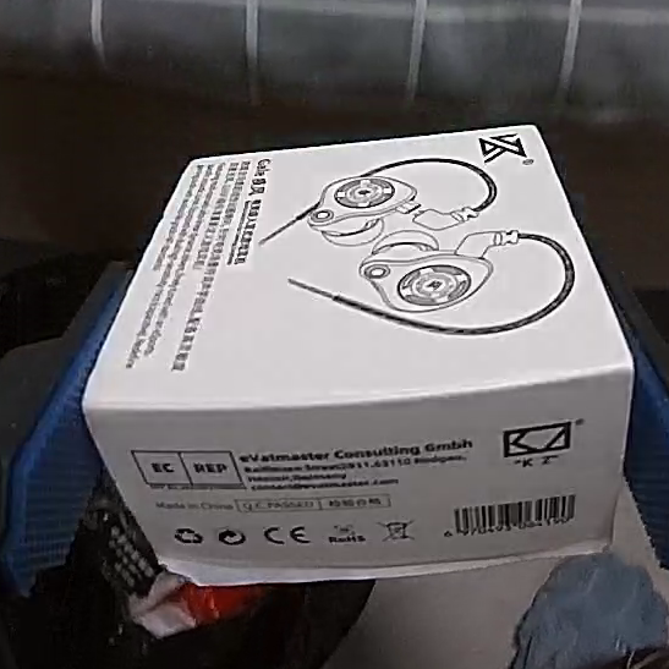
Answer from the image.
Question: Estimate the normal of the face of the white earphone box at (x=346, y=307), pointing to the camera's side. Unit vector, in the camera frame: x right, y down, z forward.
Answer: (-0.12, -0.73, -0.67)

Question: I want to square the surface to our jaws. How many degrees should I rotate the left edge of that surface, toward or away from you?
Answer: Turn it 6° toward me

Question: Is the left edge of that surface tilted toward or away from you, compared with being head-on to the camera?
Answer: Away

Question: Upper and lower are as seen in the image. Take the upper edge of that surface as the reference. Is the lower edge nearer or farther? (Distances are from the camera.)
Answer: Nearer

